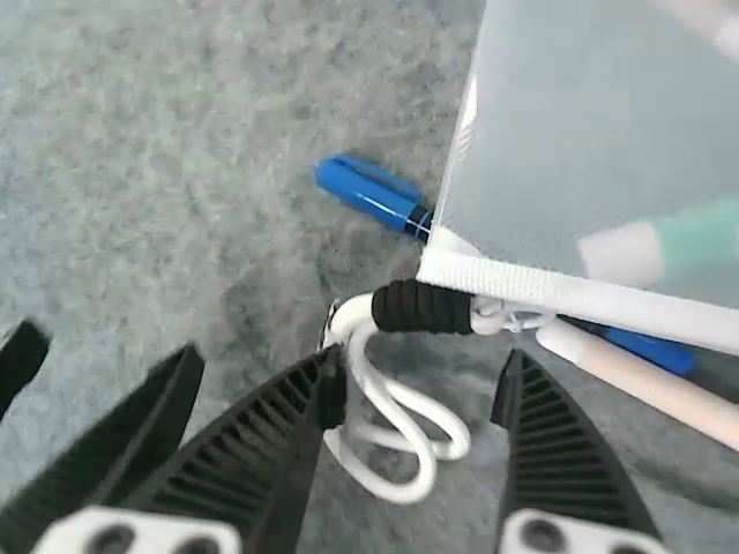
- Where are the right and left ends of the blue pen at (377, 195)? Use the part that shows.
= (434, 227) and (320, 161)
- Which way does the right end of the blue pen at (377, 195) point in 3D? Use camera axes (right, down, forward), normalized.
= (0.80, 0.51, -0.32)
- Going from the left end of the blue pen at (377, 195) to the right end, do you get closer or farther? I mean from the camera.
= Closer.
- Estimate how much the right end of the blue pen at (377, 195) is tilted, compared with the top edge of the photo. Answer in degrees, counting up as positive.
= -30
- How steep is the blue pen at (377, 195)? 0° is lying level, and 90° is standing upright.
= 1°.
